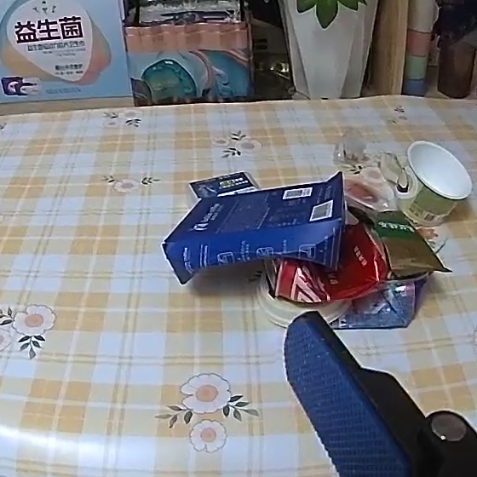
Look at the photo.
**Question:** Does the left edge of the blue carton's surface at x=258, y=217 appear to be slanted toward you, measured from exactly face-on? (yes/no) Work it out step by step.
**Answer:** Normal (right, down, forward): x=-0.20, y=-0.91, z=-0.37
Result: no

